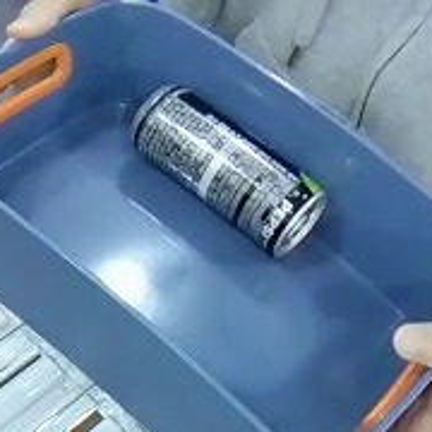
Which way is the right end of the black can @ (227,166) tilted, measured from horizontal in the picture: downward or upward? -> down
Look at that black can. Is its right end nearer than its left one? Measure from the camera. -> yes
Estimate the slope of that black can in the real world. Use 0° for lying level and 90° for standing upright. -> 1°
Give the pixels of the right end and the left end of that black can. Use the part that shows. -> (310,230) and (141,106)
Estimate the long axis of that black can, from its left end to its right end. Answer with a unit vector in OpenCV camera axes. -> (0.75, 0.59, -0.29)
